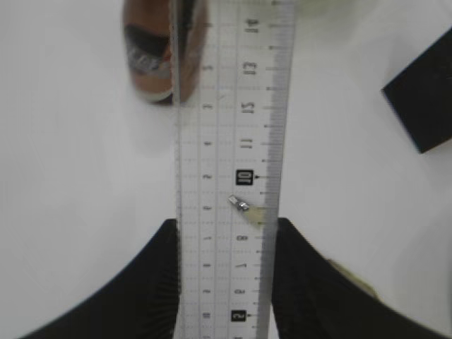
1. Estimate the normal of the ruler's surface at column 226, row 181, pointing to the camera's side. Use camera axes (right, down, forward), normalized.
(0.03, 0.34, -0.94)
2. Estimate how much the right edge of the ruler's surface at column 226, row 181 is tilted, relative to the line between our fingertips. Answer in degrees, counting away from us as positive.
0
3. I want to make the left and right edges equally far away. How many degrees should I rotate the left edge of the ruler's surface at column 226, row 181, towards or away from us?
turn it away from us by 2°
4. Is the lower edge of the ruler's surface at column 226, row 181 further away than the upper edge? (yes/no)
yes
